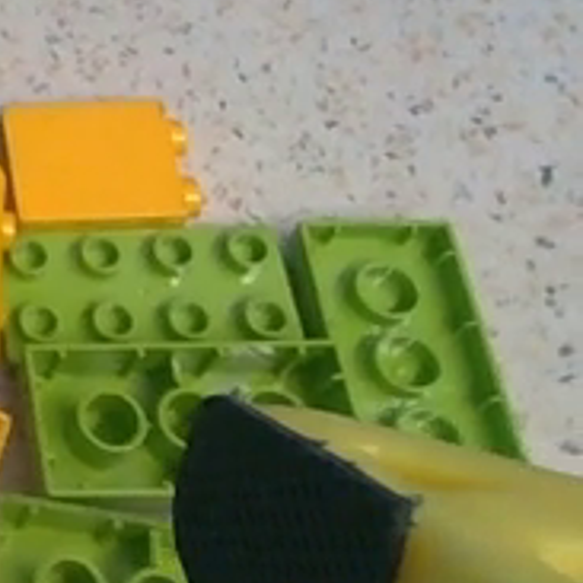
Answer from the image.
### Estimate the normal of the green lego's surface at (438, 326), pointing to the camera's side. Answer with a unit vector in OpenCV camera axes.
x=0.32, y=-0.37, z=-0.87

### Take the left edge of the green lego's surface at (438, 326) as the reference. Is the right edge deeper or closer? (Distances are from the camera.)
deeper

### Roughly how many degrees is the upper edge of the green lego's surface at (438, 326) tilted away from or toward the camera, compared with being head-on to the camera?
23 deg away from the camera

